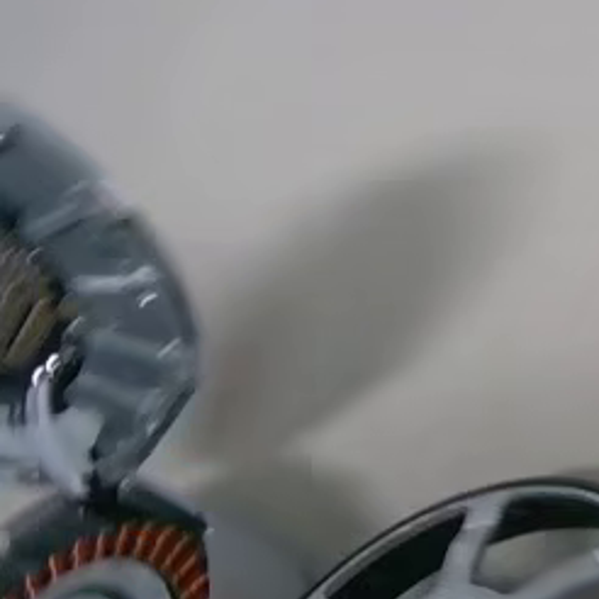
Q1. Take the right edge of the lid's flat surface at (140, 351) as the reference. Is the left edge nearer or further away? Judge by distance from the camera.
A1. further away

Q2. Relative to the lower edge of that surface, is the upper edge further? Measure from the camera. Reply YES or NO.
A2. NO

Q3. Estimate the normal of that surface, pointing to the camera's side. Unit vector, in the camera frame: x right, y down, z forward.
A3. [-0.37, 0.43, -0.83]

